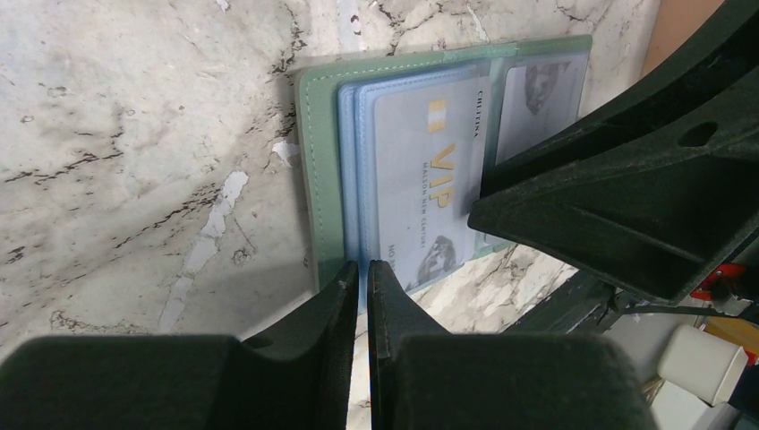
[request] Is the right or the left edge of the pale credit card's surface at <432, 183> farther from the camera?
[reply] Right
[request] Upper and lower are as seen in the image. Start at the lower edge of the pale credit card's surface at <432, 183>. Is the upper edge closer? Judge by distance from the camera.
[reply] Yes
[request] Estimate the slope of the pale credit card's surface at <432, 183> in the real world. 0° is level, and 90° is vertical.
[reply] 2°
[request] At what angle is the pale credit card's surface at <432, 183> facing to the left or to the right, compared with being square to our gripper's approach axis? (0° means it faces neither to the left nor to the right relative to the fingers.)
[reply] Right by 36°
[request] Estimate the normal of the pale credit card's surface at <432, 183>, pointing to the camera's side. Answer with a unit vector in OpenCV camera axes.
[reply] x=0.56, y=0.35, z=-0.76
